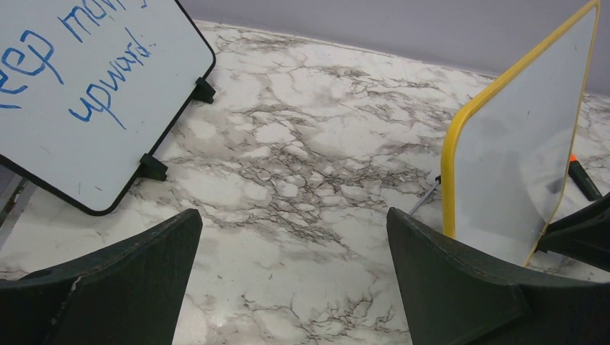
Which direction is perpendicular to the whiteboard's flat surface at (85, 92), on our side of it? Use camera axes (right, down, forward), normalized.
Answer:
(0.87, -0.07, -0.48)
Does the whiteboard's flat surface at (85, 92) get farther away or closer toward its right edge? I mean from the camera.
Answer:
farther away
